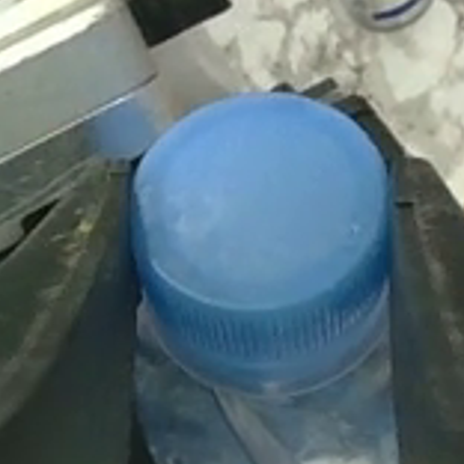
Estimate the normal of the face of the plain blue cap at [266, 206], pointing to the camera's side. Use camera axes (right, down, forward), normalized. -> [-0.09, -0.44, -0.90]
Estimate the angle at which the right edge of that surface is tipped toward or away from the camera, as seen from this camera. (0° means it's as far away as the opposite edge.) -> Toward the camera by 4 deg
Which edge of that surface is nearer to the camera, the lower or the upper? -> The lower edge
